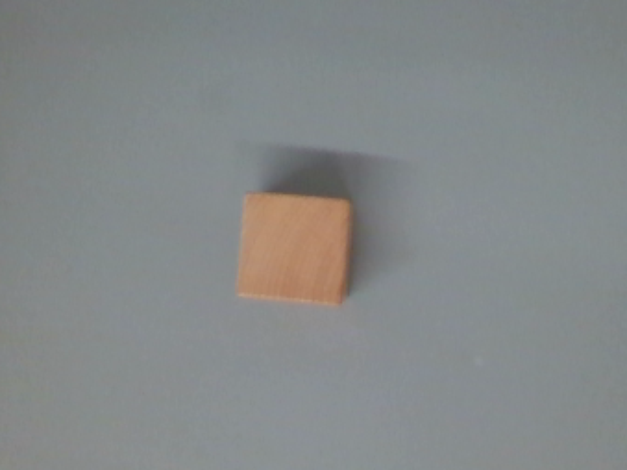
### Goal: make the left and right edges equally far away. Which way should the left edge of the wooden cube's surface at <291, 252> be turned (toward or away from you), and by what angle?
Turn it toward me by 7 degrees

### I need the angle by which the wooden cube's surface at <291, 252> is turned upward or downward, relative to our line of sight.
Downward by 1 degree

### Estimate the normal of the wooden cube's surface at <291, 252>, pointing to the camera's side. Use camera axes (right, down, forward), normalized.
[-0.10, 0.00, -0.99]

